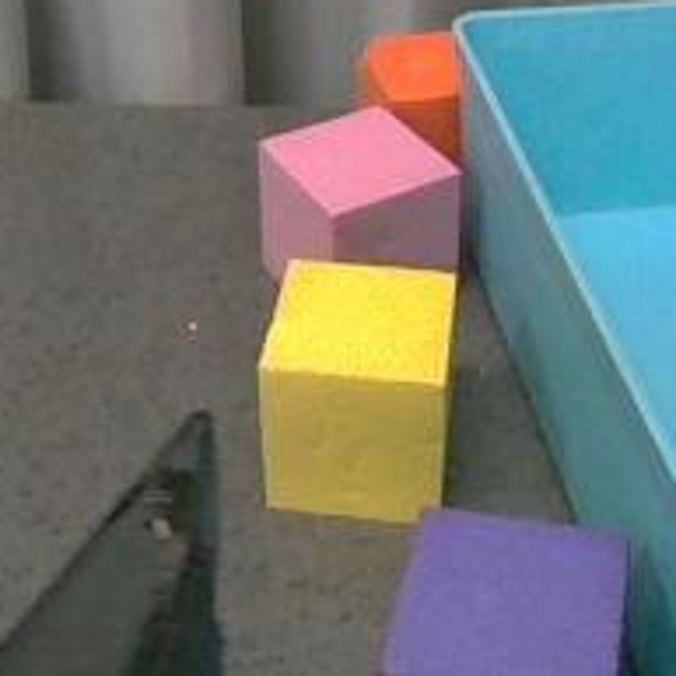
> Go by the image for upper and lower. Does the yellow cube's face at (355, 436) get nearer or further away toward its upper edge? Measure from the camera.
Nearer.
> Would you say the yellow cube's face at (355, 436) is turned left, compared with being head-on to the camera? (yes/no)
Yes.
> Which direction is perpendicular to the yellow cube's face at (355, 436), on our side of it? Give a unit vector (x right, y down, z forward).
[-0.17, 0.66, -0.73]
